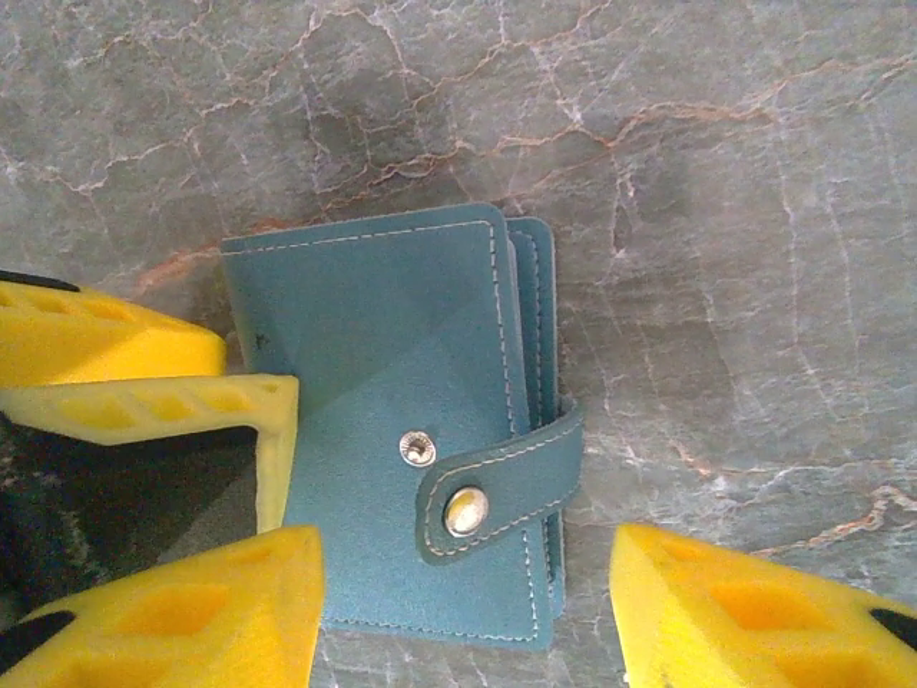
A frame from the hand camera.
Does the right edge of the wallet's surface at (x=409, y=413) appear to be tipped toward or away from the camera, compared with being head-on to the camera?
toward
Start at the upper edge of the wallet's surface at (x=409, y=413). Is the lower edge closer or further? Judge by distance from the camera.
further
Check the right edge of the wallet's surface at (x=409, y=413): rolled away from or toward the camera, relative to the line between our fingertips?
toward
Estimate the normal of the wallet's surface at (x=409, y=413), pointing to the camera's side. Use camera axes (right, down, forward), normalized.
[-0.28, 0.26, -0.92]
